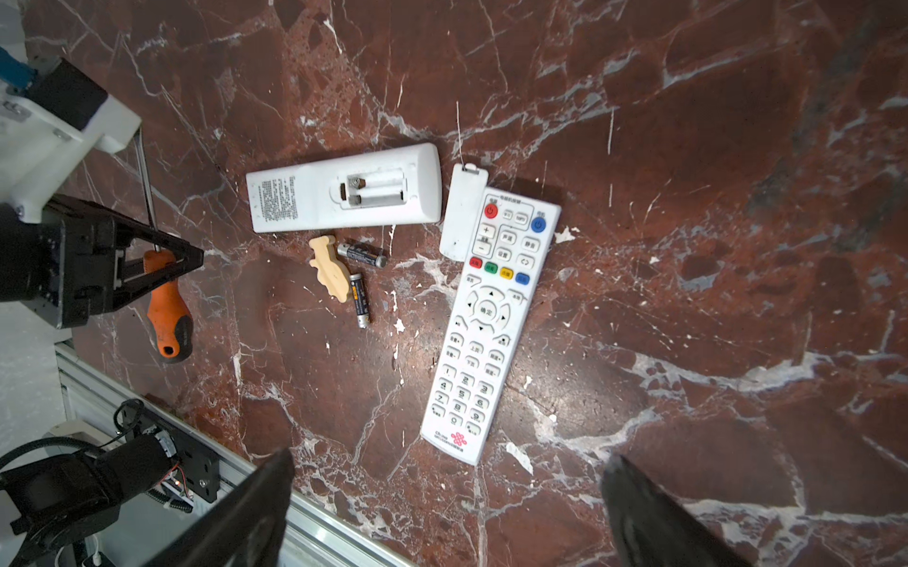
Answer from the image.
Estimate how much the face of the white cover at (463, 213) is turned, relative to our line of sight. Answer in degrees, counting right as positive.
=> -21
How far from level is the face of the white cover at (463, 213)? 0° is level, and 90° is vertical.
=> 6 degrees
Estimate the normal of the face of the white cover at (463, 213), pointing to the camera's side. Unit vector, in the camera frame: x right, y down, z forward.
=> x=-0.39, y=0.28, z=-0.88
